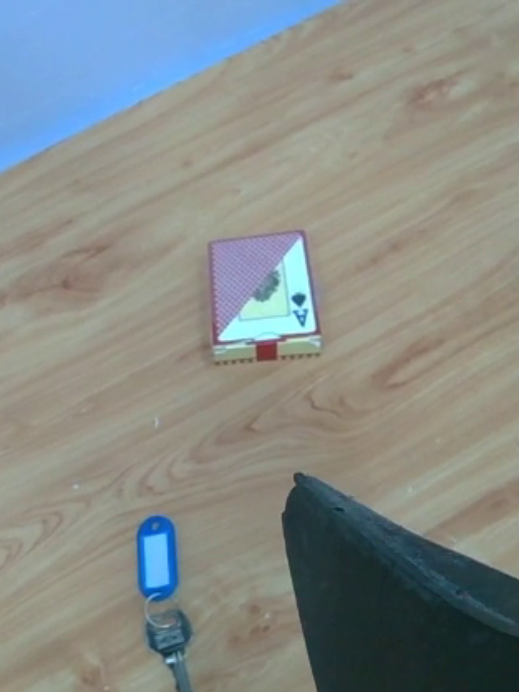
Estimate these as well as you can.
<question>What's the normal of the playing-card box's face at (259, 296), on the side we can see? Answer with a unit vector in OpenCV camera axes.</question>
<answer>[-0.04, -0.58, -0.81]</answer>
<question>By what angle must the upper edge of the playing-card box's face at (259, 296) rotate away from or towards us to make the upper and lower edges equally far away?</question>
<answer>Turn it towards us by 39°</answer>
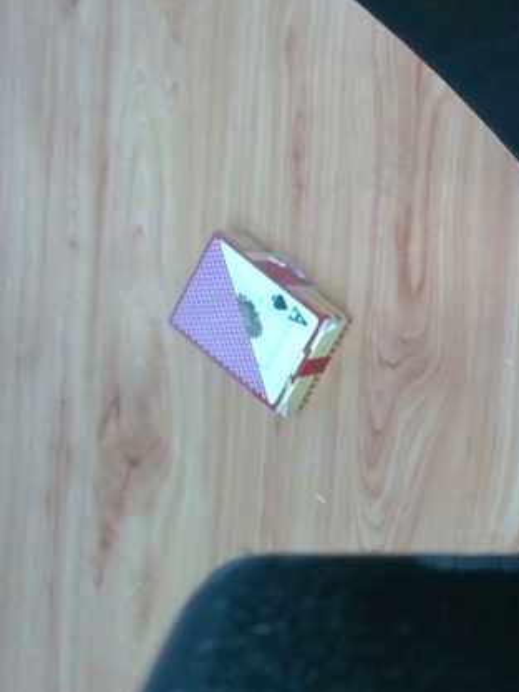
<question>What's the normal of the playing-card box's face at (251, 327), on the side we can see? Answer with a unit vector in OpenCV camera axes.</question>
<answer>[-0.71, 0.07, -0.71]</answer>
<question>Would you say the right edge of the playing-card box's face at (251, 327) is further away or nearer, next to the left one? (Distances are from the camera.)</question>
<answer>Nearer</answer>
